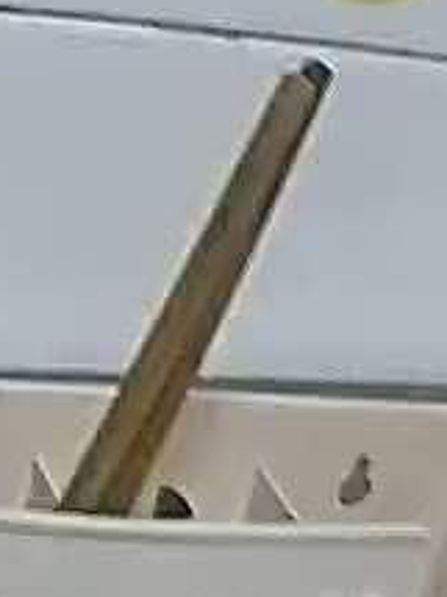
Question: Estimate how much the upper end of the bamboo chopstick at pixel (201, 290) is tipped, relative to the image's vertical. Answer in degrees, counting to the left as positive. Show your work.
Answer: Ends: upper (312, 59); lower (85, 520)
Result: -26

